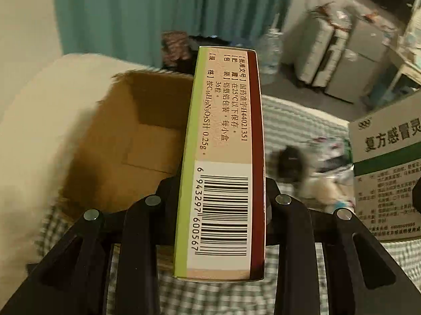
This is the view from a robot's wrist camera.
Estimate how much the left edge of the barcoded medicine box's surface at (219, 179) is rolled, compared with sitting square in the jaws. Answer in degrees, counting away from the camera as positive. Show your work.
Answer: Normal (right, down, forward): x=0.00, y=-0.30, z=-0.95
Line between the fingertips: x=1.00, y=0.01, z=-0.01
Result: 0
